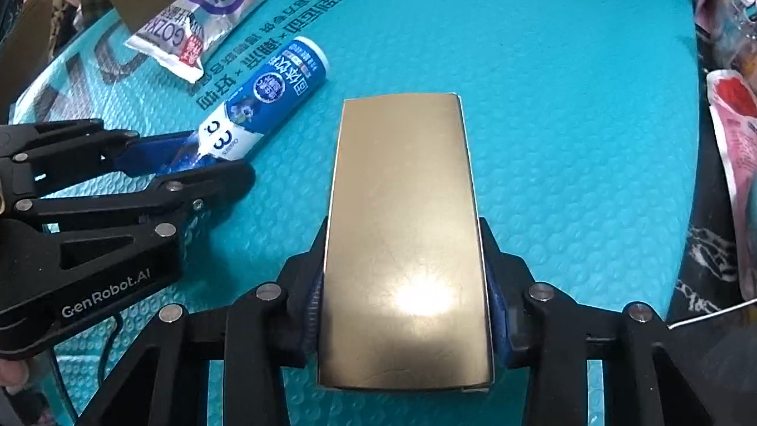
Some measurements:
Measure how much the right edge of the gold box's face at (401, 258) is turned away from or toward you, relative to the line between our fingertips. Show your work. Normal (right, down, forward): (-0.13, -0.44, -0.89)
Line between the fingertips: (1.00, 0.01, -0.08)
Result: Toward by 4 degrees
